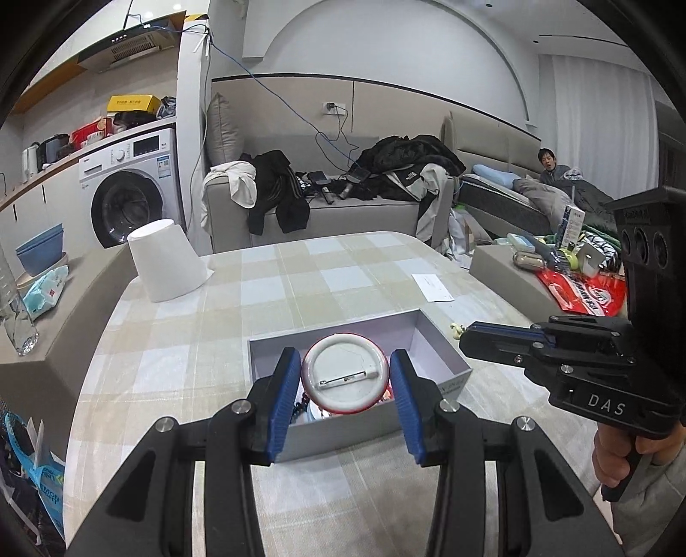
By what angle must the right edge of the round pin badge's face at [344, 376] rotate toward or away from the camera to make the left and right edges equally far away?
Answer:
turn it toward the camera by 3°
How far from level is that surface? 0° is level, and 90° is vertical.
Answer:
23°
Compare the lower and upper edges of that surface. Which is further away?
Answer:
upper
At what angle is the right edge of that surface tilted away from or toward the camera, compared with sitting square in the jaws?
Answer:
away by 2°
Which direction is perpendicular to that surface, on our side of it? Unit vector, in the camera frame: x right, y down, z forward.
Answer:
[0.04, -0.60, -0.80]
